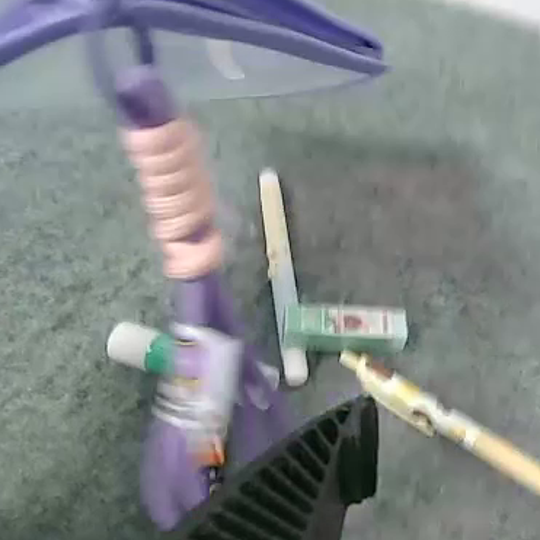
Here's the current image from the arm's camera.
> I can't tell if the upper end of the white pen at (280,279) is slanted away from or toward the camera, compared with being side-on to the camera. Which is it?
away from the camera
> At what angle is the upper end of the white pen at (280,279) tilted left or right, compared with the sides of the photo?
left by 6 deg
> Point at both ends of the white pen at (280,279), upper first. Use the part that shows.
(268,169) and (292,386)
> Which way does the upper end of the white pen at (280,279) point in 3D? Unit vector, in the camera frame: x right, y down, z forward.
[-0.07, -0.77, 0.63]
